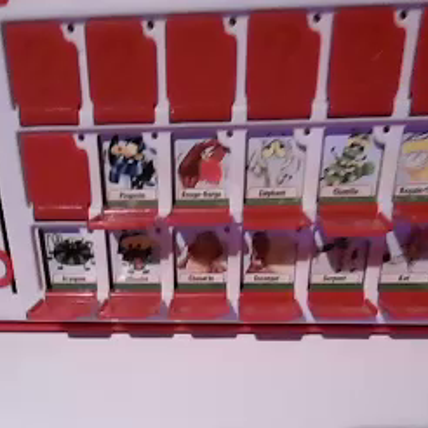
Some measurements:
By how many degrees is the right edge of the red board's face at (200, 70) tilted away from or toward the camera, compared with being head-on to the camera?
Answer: 2° toward the camera
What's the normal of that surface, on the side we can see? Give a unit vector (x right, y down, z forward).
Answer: [-0.01, 0.30, -0.95]
